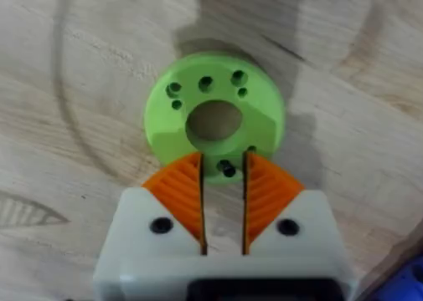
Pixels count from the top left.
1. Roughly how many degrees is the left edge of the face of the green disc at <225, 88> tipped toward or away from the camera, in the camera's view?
4° toward.
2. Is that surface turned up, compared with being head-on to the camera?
No.
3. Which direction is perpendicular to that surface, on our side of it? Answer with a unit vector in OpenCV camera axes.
x=0.02, y=0.48, z=-0.88
